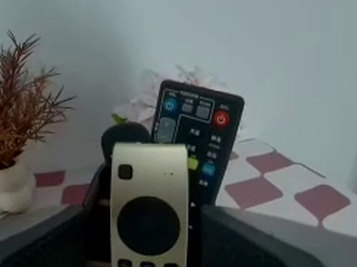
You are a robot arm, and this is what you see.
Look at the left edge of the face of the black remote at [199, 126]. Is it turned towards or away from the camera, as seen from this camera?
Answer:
away
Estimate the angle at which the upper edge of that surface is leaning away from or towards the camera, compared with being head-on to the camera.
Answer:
7 degrees towards
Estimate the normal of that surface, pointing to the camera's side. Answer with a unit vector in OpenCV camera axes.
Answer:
(-0.33, 0.15, -0.93)
